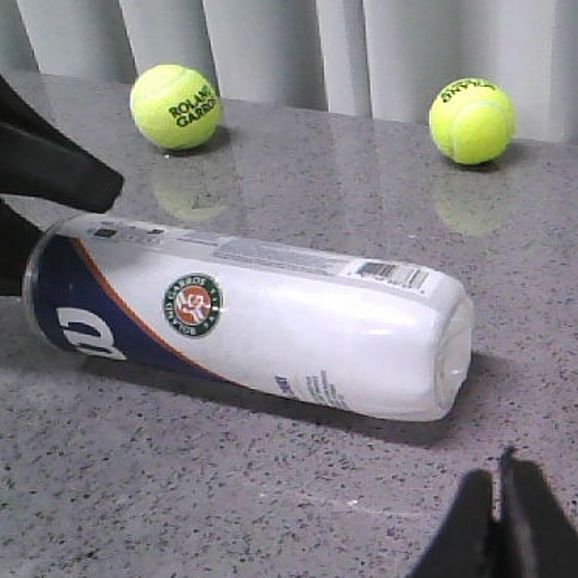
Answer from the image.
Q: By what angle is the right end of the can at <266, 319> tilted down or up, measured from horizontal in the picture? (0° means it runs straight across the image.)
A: down by 12°
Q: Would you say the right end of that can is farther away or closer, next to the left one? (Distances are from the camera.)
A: closer
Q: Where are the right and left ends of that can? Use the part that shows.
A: <469, 362> and <26, 268>
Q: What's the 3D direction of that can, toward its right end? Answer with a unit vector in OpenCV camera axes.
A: [0.87, 0.18, -0.46]
